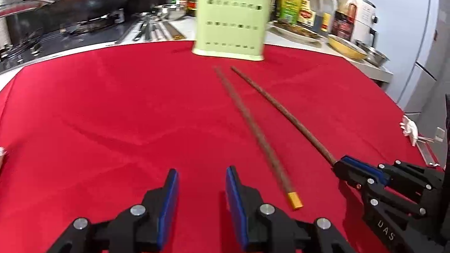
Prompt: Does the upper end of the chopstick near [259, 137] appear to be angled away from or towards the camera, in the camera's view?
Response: Away

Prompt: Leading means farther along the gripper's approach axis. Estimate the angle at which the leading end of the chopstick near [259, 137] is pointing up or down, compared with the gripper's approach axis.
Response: Up by 27 degrees

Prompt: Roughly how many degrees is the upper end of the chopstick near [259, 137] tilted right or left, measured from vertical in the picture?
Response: Left by 30 degrees

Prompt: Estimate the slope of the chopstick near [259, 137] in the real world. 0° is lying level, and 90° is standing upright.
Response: 2 degrees

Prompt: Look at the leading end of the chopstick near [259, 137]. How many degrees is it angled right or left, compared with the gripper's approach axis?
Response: Left by 13 degrees

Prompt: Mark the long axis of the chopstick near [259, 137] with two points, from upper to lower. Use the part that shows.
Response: [215, 67] and [298, 209]

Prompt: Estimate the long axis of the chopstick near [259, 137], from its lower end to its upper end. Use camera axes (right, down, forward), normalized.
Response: (-0.30, -0.66, 0.69)

